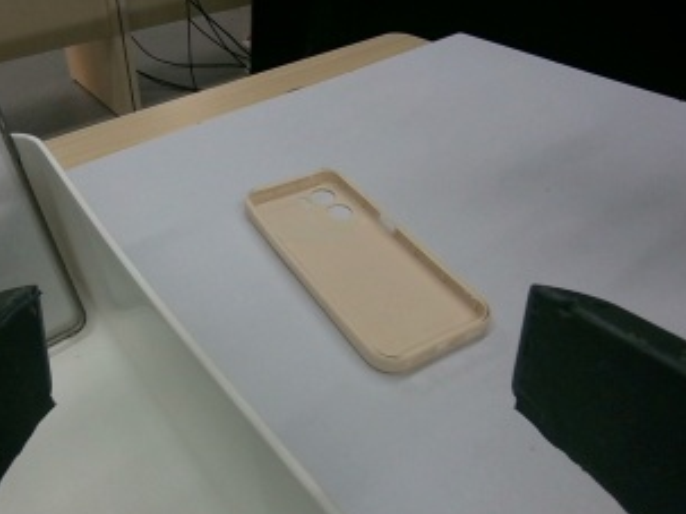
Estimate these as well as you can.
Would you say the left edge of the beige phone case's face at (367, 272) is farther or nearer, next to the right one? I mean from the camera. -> Nearer.
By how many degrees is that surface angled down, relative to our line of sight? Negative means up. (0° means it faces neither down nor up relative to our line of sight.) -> -47
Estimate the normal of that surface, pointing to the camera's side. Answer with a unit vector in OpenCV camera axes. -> (0.13, -0.74, -0.66)
